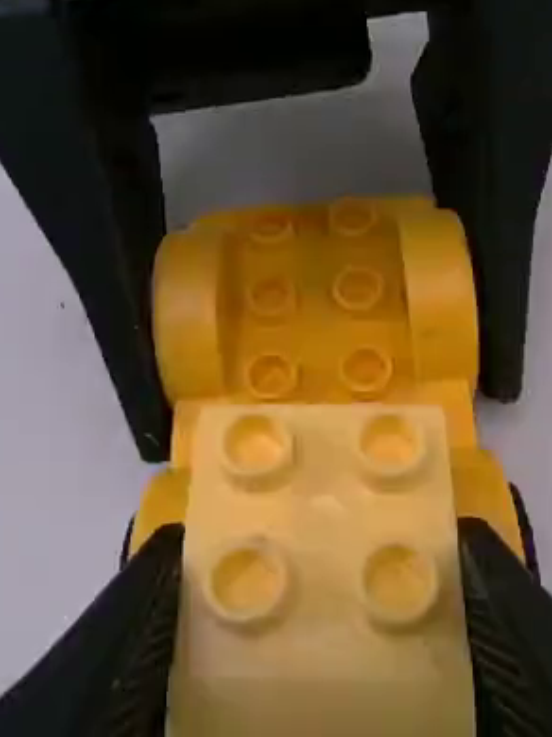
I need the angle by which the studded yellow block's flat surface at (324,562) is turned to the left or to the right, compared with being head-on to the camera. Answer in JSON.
{"direction": "left", "degrees": 1}

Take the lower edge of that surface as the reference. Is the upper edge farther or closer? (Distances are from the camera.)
Farther.

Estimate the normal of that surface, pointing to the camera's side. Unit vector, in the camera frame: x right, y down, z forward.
x=-0.06, y=-0.52, z=-0.85

